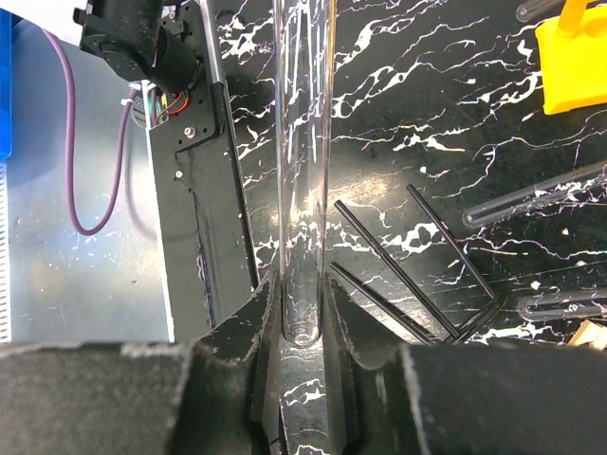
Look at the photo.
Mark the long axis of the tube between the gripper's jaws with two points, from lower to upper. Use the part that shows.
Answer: (303, 347) and (302, 0)
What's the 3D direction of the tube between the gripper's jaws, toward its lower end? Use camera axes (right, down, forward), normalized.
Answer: (0.00, 0.93, 0.38)
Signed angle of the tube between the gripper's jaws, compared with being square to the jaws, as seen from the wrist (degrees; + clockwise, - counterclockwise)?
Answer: 1
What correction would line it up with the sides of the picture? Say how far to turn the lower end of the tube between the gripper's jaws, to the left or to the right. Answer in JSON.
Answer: {"turn": "none", "degrees": 0}
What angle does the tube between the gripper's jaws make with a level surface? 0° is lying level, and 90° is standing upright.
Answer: 27°
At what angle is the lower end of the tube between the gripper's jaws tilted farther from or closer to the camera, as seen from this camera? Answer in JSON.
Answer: {"direction": "farther", "degrees": 19}
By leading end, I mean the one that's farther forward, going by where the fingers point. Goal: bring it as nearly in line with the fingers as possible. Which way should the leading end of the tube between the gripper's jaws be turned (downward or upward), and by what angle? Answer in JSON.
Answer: {"turn": "down", "degrees": 63}
